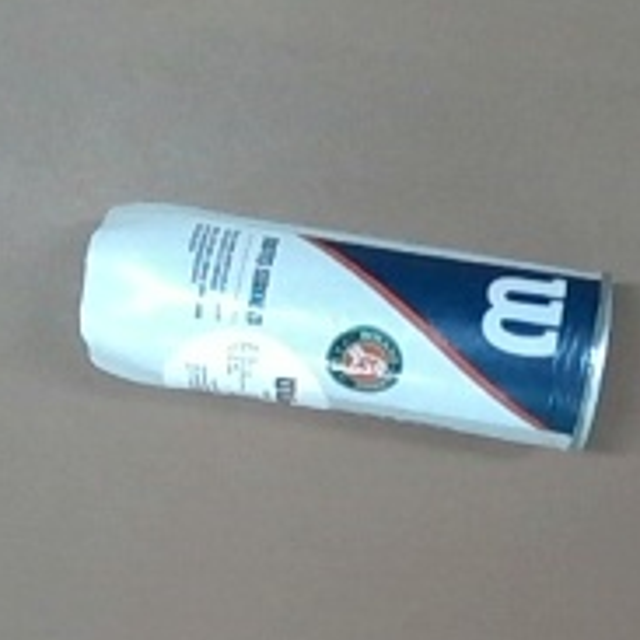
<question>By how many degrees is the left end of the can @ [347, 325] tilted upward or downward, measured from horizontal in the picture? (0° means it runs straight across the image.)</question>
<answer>Up by 12°.</answer>
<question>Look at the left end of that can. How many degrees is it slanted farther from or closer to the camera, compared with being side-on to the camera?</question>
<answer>Farther by 7°.</answer>
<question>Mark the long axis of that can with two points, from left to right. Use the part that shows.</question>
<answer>[84, 271] and [602, 377]</answer>
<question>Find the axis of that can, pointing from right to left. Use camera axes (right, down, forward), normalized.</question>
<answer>(-0.97, -0.19, 0.13)</answer>
